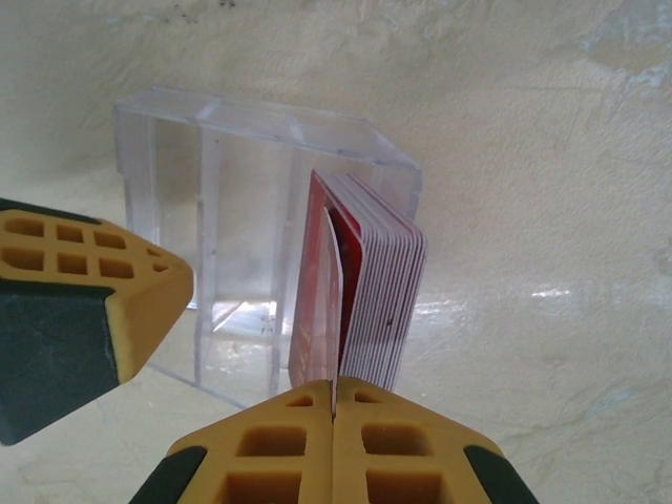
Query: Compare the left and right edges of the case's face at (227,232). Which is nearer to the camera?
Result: The right edge
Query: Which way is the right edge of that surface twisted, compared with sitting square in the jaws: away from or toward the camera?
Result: Toward the camera
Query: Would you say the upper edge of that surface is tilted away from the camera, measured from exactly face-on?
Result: No
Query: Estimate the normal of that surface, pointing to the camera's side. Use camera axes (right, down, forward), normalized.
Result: x=-0.20, y=0.38, z=-0.90
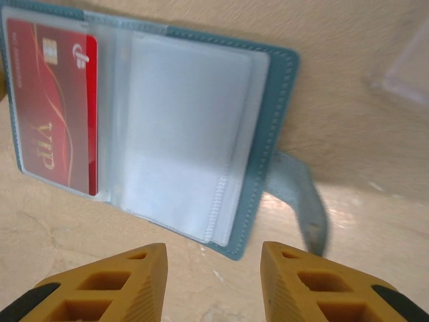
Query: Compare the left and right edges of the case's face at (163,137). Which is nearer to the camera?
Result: The right edge
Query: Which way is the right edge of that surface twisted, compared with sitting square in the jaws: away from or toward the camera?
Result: Toward the camera
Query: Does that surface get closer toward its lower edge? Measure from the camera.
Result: No
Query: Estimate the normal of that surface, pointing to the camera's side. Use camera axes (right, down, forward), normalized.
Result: x=-0.26, y=0.28, z=-0.92
